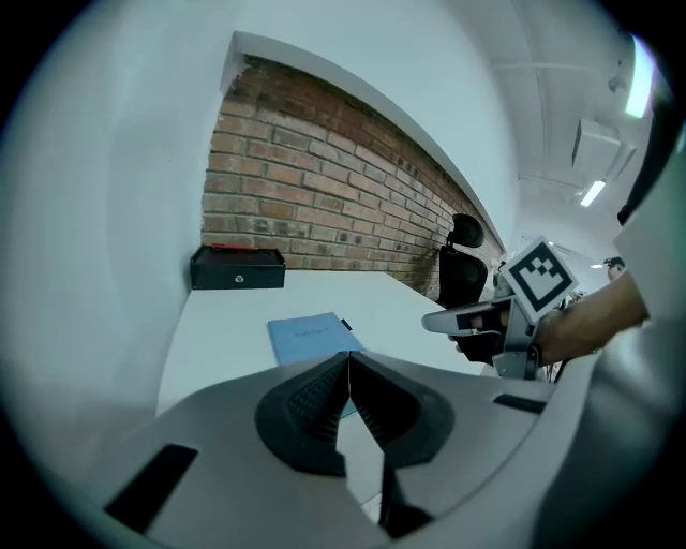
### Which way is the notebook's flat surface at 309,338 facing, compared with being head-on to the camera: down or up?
up

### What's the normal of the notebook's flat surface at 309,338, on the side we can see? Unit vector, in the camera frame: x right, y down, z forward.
[0.21, -0.91, -0.36]

